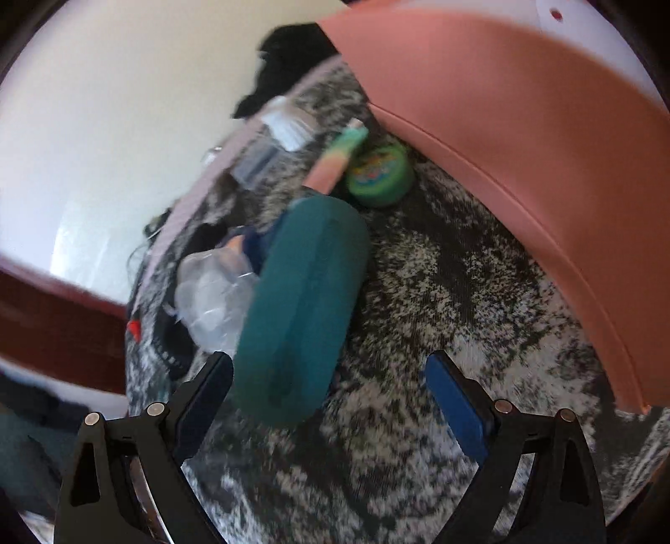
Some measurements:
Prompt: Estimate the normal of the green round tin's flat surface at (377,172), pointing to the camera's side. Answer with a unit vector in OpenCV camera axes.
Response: [-0.53, -0.34, -0.78]

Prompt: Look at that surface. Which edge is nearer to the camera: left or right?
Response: The right edge

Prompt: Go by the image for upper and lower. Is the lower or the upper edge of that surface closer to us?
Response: The lower edge

